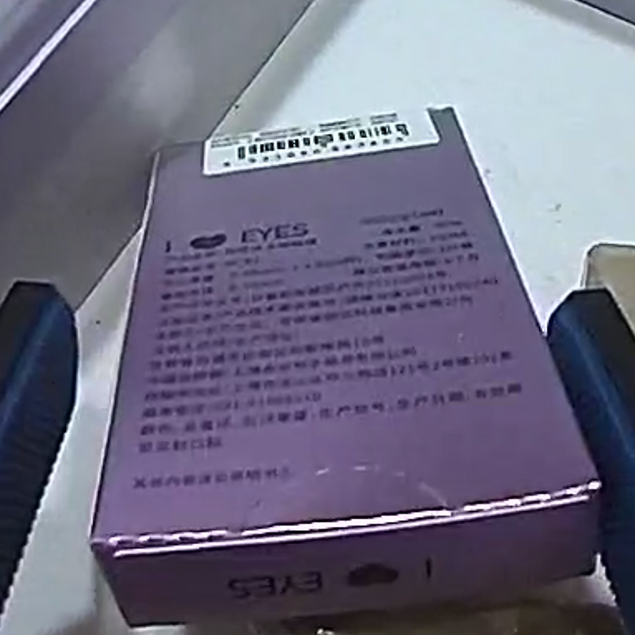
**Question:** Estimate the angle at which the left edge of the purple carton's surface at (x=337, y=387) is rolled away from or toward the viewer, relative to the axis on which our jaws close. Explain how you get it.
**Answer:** Normal (right, down, forward): (-0.12, -0.75, -0.64)
Line between the fingertips: (1.00, 0.00, 0.03)
Result: away from the viewer by 8 deg

